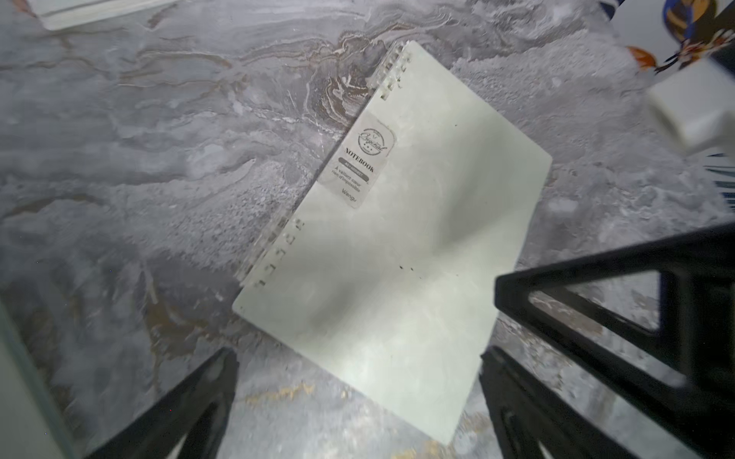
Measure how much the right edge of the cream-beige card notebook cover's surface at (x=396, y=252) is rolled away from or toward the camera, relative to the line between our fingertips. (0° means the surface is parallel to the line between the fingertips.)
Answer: away by 15°
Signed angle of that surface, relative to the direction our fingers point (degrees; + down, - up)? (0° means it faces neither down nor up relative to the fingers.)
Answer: -39
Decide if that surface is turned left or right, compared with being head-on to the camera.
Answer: right
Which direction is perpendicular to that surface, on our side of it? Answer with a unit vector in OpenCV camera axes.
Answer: [0.27, -0.16, -0.95]
